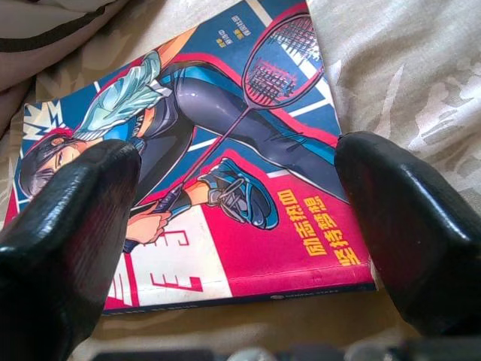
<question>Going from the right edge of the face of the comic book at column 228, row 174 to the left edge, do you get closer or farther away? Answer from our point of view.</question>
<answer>farther away</answer>
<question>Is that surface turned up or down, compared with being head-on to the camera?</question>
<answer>up</answer>
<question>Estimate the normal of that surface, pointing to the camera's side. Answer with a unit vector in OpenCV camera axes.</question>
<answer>x=-0.45, y=-0.37, z=-0.81</answer>
